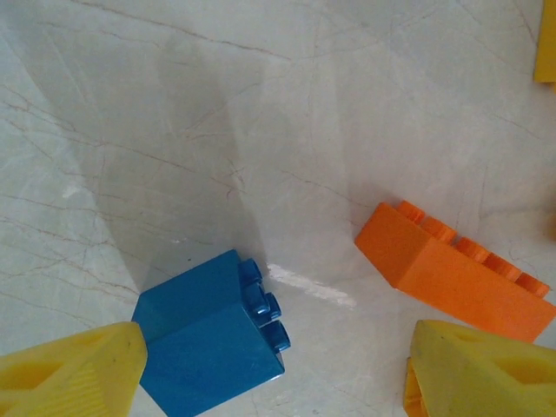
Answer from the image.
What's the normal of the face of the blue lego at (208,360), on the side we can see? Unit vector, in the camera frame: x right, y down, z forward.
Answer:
[0.14, 0.31, -0.94]
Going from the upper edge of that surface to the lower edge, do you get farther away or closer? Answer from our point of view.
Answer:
Farther away
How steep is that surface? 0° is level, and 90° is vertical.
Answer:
3 deg
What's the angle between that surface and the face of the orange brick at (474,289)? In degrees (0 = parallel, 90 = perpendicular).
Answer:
2 deg
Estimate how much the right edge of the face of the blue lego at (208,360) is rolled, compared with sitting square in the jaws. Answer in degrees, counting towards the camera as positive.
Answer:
-7
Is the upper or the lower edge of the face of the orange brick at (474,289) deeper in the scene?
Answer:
The lower edge
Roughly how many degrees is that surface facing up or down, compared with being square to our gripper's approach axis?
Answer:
6 deg up
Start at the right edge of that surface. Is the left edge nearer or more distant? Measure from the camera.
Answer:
Nearer
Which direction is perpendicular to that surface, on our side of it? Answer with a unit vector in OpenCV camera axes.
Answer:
[0.17, 0.33, -0.93]
